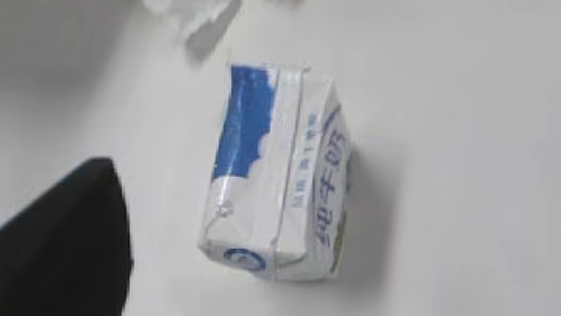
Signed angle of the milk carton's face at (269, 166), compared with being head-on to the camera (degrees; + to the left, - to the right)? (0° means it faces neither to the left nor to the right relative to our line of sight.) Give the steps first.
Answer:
Normal (right, down, forward): x=-0.01, y=-0.26, z=-0.97
Result: 1
